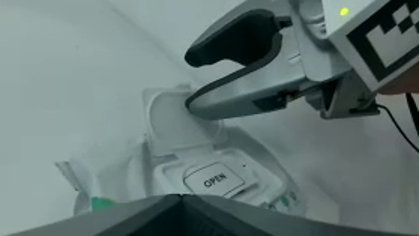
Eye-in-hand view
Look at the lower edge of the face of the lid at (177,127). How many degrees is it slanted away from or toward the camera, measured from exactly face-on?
6 degrees toward the camera
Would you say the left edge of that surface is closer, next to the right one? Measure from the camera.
Yes
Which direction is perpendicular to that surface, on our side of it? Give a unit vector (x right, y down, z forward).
x=0.57, y=-0.14, z=-0.81
